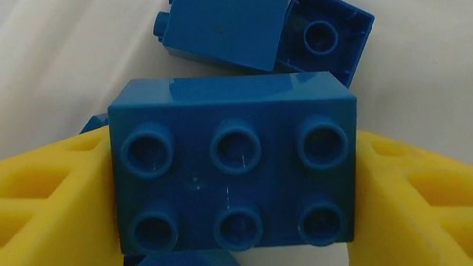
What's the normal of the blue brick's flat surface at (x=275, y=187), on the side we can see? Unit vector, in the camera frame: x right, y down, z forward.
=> [-0.02, 0.34, -0.94]
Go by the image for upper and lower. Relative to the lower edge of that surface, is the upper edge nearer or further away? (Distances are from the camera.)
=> Nearer.
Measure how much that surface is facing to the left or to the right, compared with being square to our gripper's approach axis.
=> Left by 1 degree.
